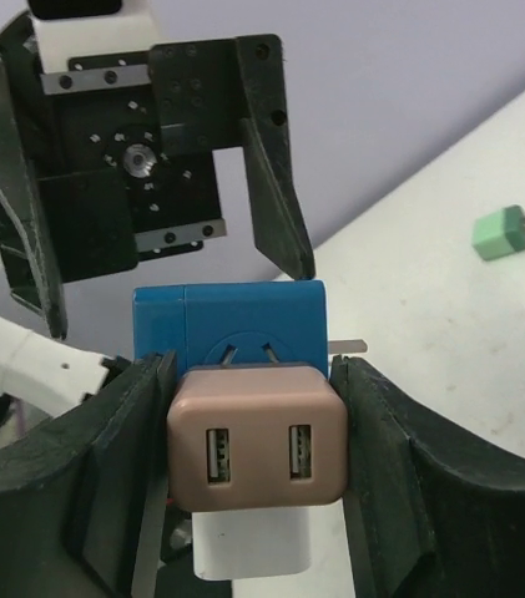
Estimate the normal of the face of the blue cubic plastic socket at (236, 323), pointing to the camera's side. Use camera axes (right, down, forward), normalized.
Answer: (0.09, -0.01, -1.00)
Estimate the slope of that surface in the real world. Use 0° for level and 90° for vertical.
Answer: 67°
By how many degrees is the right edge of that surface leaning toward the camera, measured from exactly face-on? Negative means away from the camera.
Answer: -2
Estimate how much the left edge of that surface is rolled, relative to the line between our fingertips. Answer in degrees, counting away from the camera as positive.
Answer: -5
